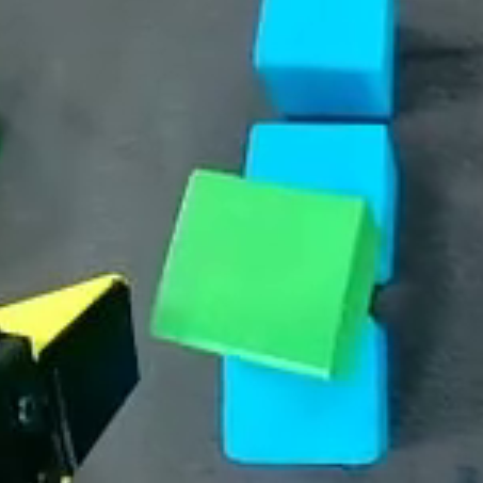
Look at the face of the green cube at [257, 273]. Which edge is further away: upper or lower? Upper
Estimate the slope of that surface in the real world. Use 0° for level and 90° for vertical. 2 deg
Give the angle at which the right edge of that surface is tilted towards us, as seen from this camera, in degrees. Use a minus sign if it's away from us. 14
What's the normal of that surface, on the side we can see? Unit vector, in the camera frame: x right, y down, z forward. [-0.26, -0.20, -0.94]
